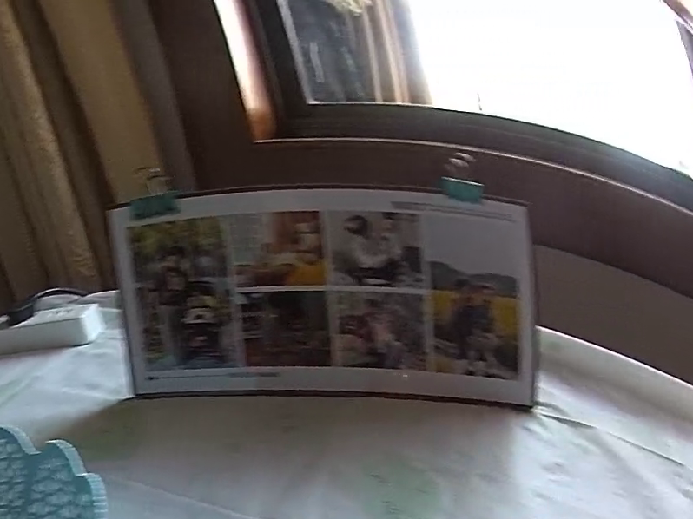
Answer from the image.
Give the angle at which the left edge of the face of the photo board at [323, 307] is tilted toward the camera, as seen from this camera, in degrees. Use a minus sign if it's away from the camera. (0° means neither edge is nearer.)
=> 1
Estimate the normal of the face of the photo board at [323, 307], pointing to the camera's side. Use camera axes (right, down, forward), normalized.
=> [0.06, -0.09, -0.99]
